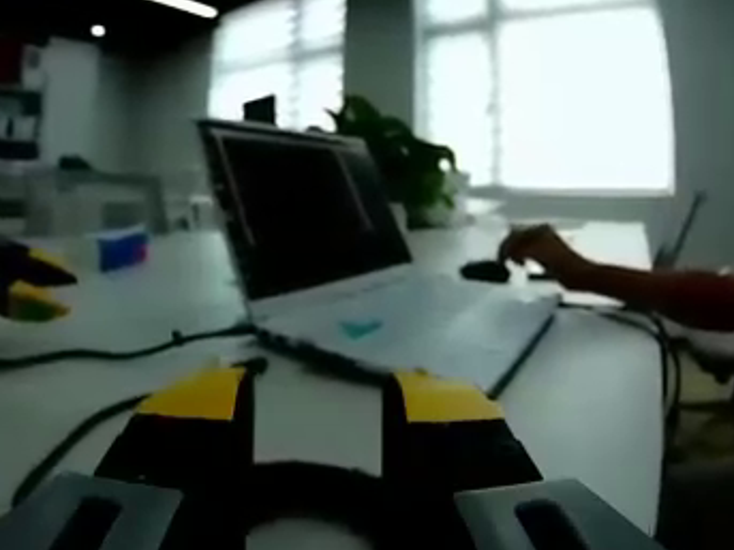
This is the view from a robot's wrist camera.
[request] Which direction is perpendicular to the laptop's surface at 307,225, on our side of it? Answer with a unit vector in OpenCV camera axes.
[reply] x=0.75, y=-0.34, z=-0.56
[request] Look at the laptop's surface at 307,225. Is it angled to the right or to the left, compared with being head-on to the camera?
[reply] Right.
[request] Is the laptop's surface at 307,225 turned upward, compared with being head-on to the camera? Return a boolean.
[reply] True
